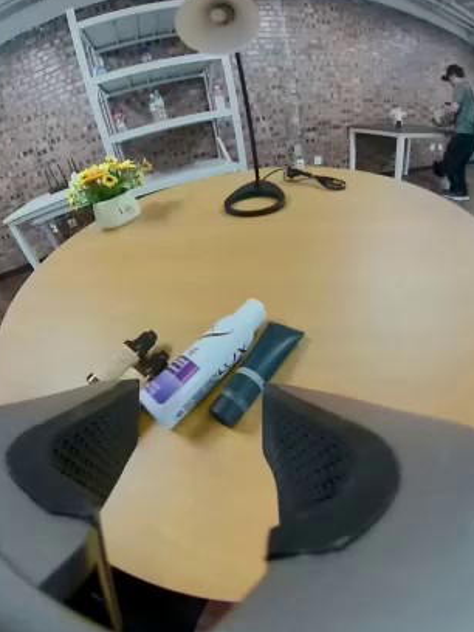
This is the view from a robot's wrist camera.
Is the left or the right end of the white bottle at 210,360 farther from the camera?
Right.
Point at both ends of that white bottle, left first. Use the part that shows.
151,415 and 263,305
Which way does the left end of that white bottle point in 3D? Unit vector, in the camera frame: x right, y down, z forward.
(-0.60, 0.59, -0.54)
